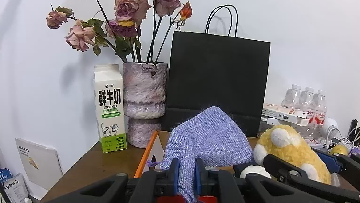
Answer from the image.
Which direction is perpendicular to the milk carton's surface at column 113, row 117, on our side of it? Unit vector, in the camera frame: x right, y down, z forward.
(0.52, 0.21, -0.83)
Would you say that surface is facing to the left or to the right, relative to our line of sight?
Right.
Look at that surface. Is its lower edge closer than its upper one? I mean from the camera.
No.
